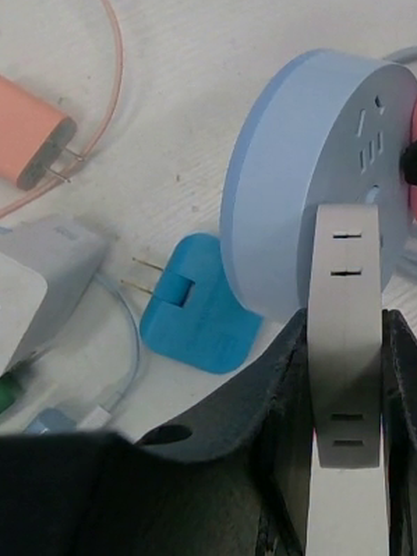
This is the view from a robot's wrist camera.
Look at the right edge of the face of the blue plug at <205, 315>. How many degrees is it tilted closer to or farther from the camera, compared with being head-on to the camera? 2 deg closer.
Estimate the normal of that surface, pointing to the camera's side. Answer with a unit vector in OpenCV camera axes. x=-0.02, y=-0.01, z=-1.00
